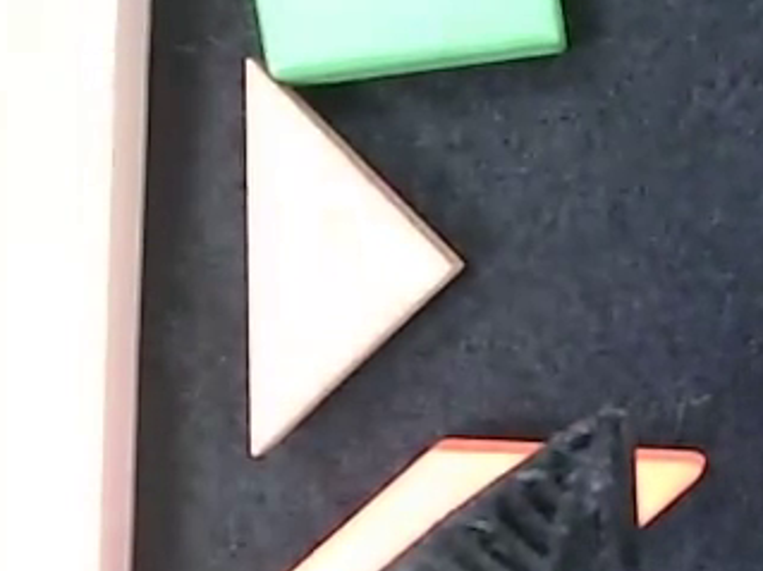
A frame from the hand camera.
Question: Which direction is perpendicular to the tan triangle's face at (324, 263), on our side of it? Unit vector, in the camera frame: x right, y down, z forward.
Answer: x=-0.23, y=0.08, z=-0.97

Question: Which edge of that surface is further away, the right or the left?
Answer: Left.

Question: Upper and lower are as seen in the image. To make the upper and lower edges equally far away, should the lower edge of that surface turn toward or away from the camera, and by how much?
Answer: Turn it 4 degrees toward the camera.

